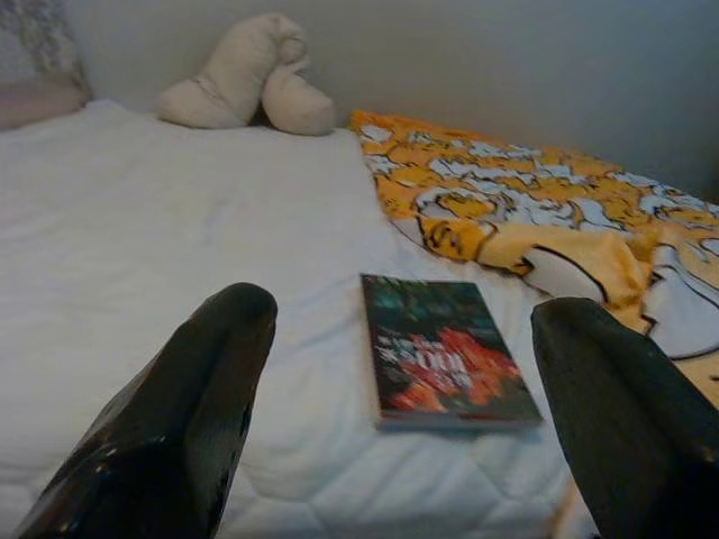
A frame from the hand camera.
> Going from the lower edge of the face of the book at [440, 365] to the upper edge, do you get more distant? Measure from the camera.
yes
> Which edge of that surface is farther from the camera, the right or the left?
right
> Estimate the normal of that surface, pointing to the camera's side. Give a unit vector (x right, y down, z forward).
x=0.16, y=-0.85, z=-0.50
